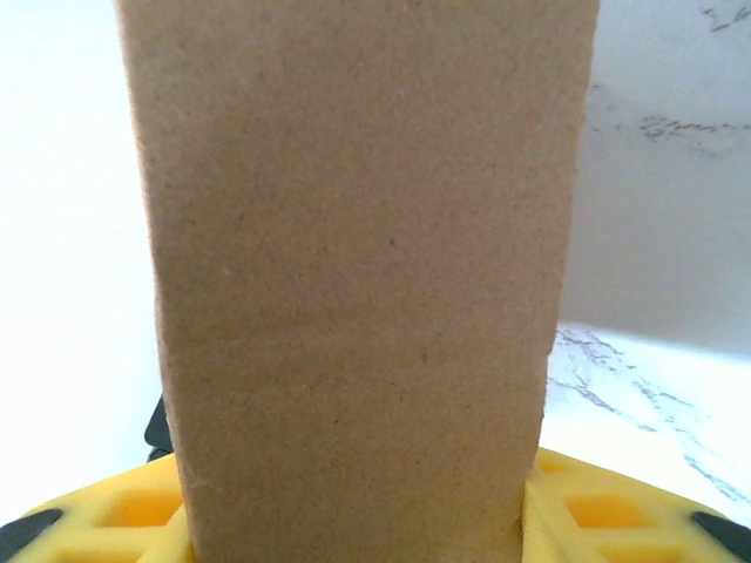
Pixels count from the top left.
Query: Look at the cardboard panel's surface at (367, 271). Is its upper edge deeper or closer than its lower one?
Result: Closer.
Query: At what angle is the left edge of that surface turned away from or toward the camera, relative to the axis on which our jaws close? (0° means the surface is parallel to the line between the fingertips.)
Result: Toward by 10°.
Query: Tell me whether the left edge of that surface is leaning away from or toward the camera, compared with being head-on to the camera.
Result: Toward.
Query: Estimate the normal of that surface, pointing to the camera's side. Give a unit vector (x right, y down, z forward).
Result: (0.16, 0.25, -0.95)
